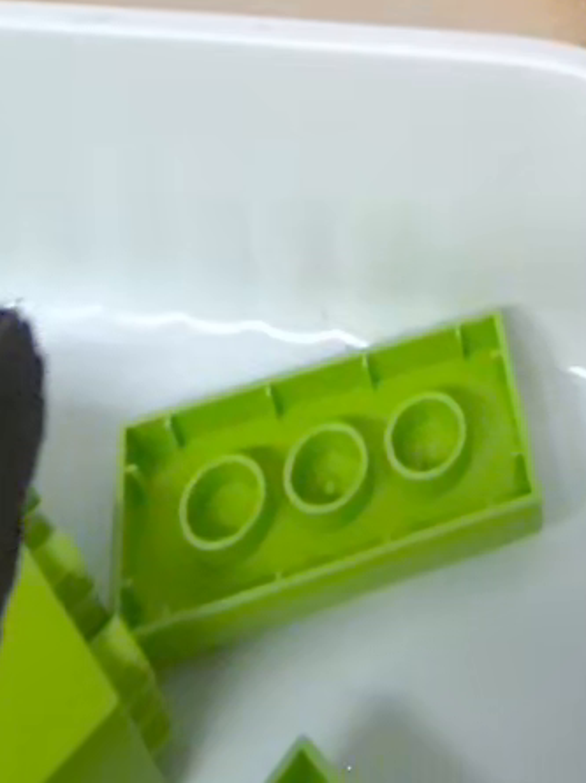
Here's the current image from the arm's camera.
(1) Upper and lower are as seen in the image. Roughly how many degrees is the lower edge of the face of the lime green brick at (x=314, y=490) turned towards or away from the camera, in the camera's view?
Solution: 26 deg towards
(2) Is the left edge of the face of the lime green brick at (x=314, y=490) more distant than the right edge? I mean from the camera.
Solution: Yes
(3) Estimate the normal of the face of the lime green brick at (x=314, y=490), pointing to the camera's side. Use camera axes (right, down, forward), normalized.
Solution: x=-0.19, y=-0.49, z=-0.85
